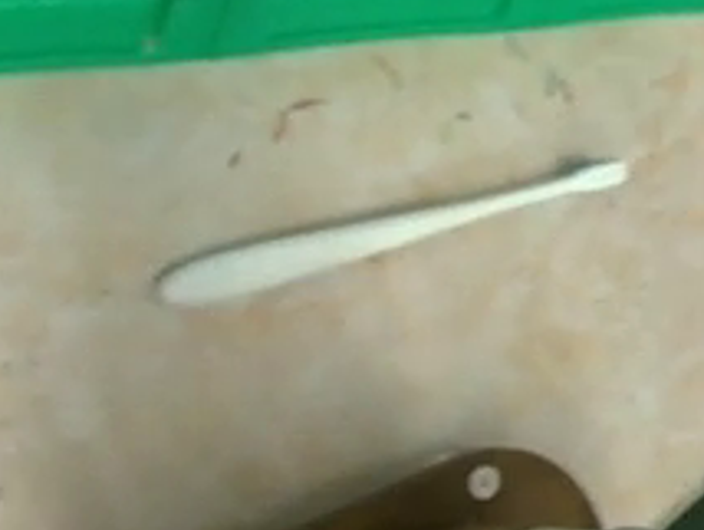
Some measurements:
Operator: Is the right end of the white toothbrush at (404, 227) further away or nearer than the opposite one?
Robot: Further away.
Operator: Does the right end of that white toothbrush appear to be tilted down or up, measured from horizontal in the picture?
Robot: Up.
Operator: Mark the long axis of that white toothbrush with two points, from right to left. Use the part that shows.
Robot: (627, 169) and (156, 292)
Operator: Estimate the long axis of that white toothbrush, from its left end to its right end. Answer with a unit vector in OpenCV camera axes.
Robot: x=0.81, y=-0.25, z=0.53
